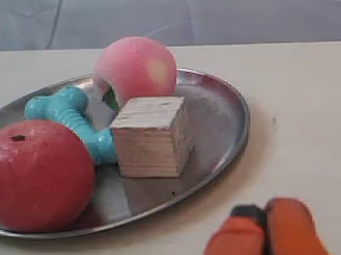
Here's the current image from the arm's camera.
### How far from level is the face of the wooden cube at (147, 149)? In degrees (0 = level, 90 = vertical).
90 degrees.

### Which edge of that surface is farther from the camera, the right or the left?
The left edge.

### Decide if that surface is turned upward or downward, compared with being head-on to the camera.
Downward.

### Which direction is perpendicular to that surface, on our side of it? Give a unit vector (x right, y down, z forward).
x=-0.29, y=0.54, z=-0.79

